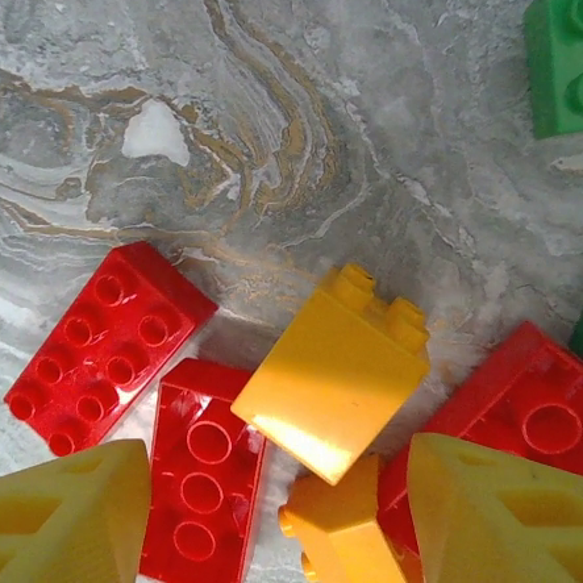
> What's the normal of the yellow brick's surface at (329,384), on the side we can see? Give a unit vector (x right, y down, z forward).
x=-0.19, y=0.18, z=-0.97
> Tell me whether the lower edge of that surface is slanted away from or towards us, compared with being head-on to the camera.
Away.
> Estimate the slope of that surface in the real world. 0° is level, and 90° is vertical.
2°.
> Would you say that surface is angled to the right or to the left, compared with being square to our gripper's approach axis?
Left.
